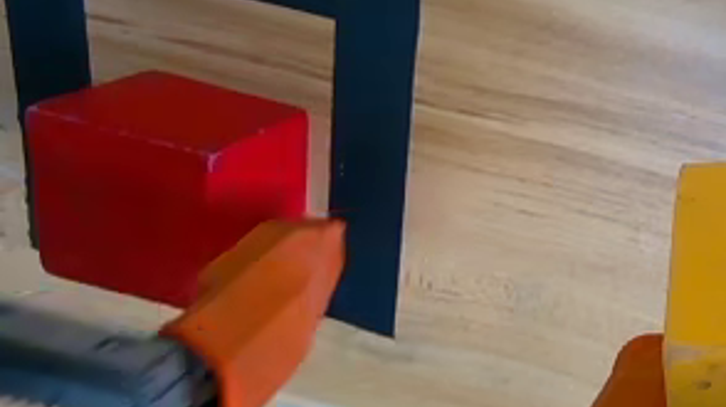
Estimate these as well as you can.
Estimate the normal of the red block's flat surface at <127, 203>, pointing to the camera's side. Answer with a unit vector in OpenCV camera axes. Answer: (-0.45, 0.34, -0.83)
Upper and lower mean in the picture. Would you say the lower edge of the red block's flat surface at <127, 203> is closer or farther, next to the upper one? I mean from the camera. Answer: Farther
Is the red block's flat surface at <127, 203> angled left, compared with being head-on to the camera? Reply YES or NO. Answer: YES
